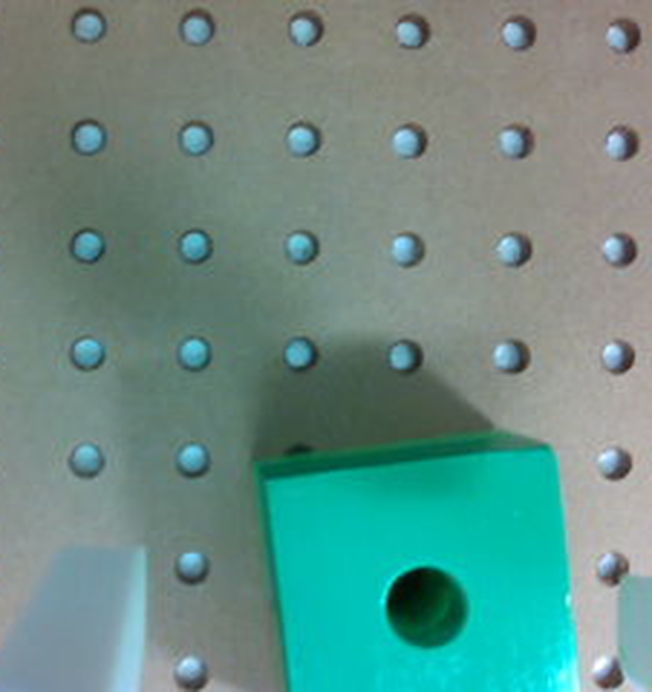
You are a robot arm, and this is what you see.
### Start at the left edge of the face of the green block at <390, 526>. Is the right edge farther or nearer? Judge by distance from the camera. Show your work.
Normal (right, down, forward): [0.19, 0.02, -0.98]
Result: farther

